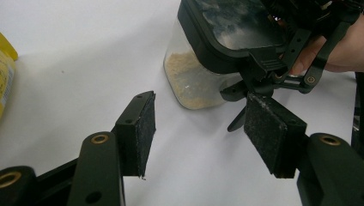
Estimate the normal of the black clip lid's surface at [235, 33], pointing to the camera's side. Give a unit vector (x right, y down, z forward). x=0.25, y=-0.44, z=-0.86
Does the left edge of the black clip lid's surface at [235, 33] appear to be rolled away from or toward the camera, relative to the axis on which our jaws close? toward
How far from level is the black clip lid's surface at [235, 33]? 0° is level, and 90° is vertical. 2 deg
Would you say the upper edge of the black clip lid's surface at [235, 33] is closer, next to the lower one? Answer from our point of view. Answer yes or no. no
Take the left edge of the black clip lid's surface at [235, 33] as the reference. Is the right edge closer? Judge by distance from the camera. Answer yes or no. no
